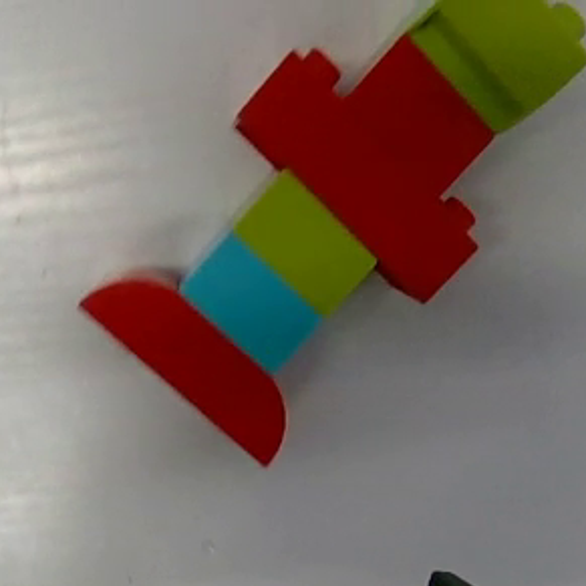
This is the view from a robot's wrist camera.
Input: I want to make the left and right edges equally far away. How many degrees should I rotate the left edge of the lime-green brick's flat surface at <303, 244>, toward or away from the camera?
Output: Turn it 7° away from the camera
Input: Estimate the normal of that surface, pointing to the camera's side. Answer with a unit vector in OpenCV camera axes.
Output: x=0.11, y=0.13, z=-0.98
